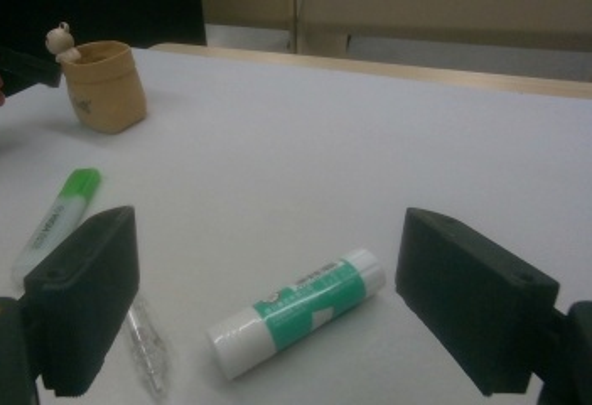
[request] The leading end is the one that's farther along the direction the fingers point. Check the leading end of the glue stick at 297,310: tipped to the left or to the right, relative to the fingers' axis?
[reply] To the right
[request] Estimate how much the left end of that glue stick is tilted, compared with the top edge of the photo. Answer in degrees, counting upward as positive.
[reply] -31
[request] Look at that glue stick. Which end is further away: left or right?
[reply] The right end
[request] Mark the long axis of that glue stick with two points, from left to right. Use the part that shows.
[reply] 216,358 and 378,262
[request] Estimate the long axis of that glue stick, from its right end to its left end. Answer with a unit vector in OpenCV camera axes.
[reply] [-0.81, 0.40, -0.43]
